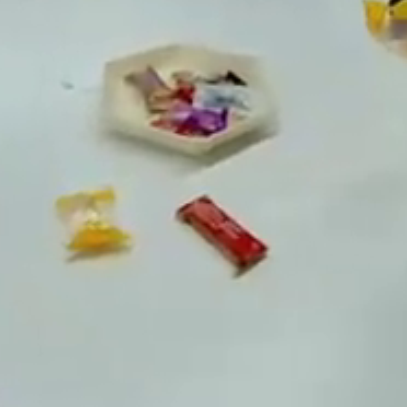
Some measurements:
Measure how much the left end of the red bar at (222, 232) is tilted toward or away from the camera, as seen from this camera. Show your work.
Ends: left (186, 200); right (260, 263)
Axis, right to left (right, down, forward): [-0.62, -0.56, 0.55]
Result: away by 30°

